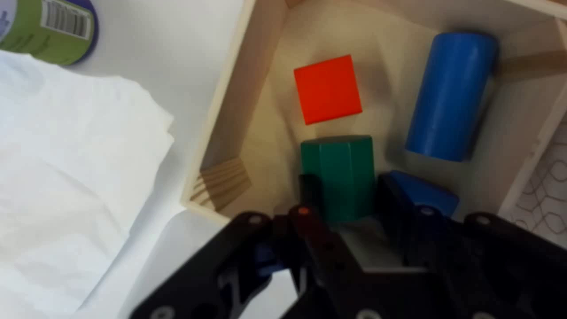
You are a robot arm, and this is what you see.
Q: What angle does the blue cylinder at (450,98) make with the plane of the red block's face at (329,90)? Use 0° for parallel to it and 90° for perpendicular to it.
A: 2°
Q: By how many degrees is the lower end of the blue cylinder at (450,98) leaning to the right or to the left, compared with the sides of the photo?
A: 14° left
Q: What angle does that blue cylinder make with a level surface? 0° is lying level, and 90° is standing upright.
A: 2°
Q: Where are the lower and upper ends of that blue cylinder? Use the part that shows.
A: (435,158) and (467,32)
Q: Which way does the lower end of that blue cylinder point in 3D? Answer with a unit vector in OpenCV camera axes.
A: [-0.17, 0.97, 0.17]
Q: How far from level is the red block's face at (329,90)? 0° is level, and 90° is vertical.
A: 3°
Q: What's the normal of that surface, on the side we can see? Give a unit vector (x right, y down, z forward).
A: [-0.17, 0.10, -0.98]
